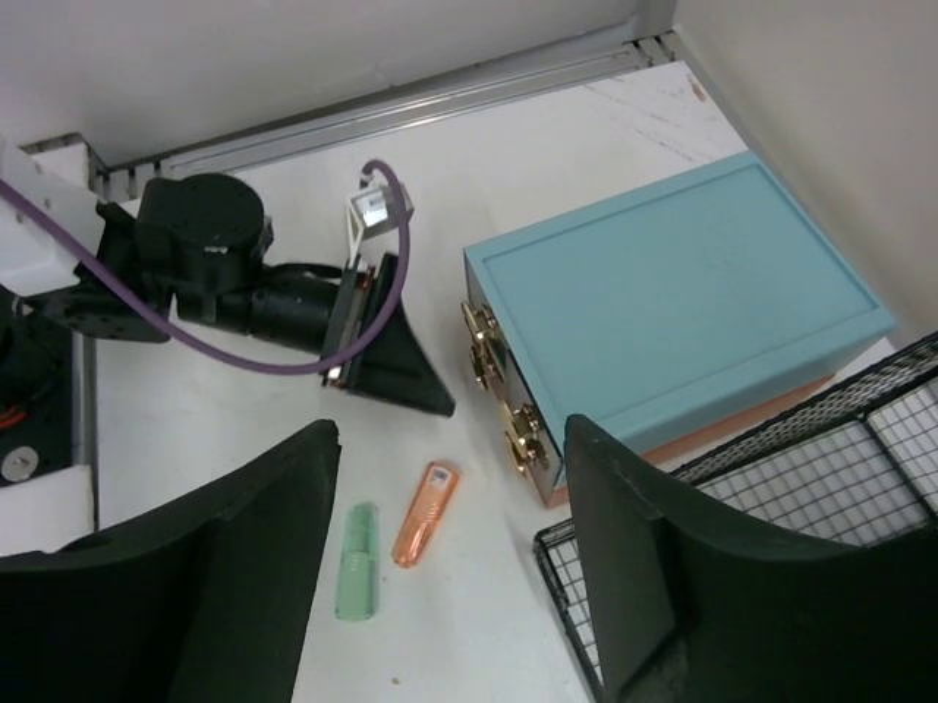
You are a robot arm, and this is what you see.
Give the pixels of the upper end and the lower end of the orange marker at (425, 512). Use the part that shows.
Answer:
(447, 461) and (401, 566)
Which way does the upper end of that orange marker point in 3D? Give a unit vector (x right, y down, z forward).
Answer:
x=0.38, y=-0.86, z=0.35
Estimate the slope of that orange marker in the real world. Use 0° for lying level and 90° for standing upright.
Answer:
3 degrees
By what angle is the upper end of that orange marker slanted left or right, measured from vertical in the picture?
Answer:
Right by 23 degrees
